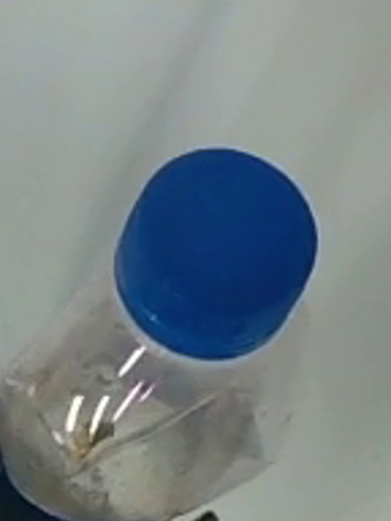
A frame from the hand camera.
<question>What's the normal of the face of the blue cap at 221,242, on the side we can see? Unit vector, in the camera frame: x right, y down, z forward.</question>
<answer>[0.08, -0.38, -0.92]</answer>
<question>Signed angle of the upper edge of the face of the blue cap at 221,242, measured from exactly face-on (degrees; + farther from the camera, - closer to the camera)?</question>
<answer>23</answer>
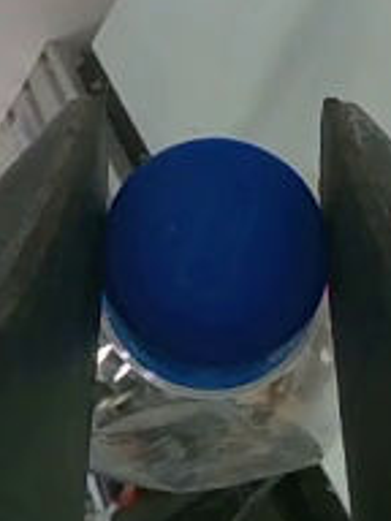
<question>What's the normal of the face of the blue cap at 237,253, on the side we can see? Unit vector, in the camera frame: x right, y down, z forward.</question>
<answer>[-0.02, -0.32, -0.95]</answer>
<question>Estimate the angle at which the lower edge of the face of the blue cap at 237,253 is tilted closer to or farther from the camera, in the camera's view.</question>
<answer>19 degrees closer</answer>
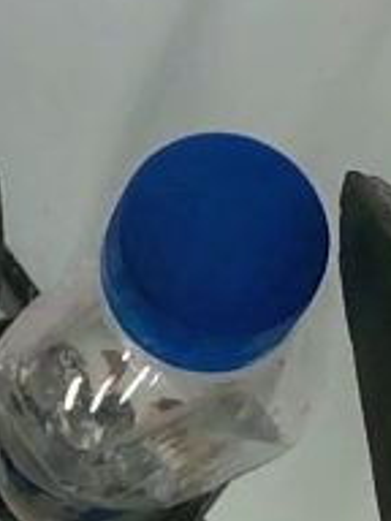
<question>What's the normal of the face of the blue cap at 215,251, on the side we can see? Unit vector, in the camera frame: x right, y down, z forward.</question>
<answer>[0.02, -0.19, -0.98]</answer>
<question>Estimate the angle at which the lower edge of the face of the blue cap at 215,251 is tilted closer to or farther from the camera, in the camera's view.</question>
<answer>11 degrees closer</answer>
